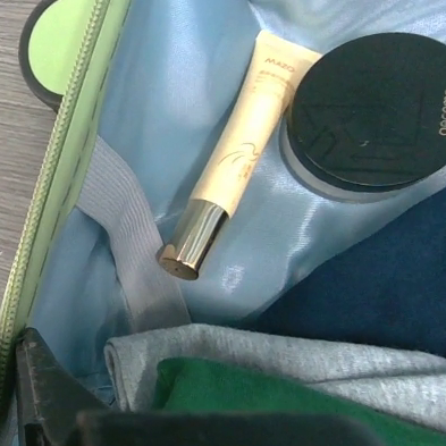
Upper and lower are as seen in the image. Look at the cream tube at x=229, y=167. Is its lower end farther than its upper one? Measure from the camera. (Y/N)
N
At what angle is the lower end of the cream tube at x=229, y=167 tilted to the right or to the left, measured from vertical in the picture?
26° to the left.
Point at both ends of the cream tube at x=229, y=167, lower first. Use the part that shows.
x=175, y=276 and x=292, y=39
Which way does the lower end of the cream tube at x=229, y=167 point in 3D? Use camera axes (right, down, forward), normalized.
x=-0.35, y=0.81, z=-0.48
